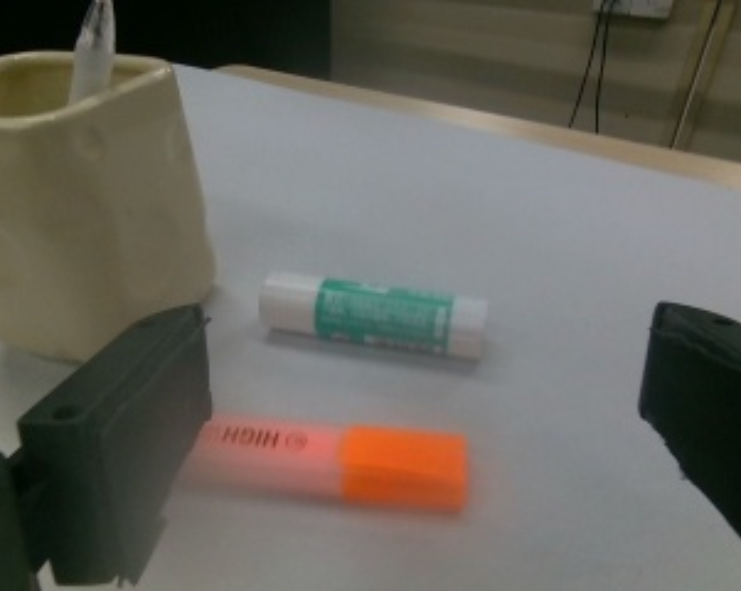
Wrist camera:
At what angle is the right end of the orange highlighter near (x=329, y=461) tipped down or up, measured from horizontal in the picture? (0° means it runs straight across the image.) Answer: 6 degrees down.
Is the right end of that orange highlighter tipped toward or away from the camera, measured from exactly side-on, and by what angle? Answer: 10 degrees toward.
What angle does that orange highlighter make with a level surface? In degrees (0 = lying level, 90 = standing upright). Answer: 0 degrees.
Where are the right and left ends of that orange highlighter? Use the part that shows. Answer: (x=467, y=474) and (x=188, y=446)
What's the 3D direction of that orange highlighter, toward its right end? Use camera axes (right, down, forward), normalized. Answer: [0.99, 0.07, -0.12]
